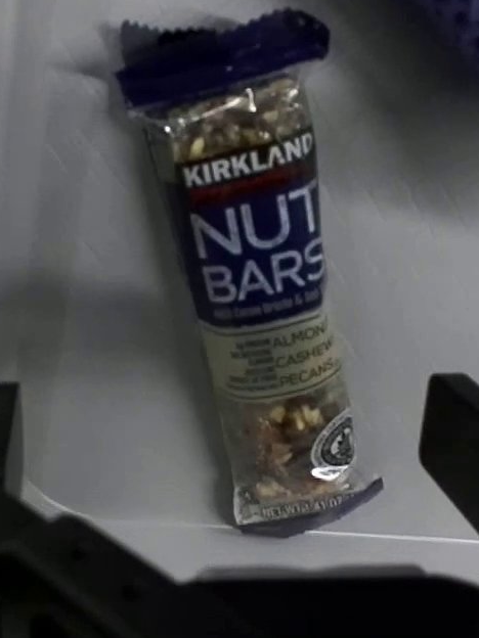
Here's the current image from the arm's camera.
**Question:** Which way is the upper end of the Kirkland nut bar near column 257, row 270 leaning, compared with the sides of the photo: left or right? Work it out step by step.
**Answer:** Ends: upper column 207, row 3; lower column 307, row 532
Result: left

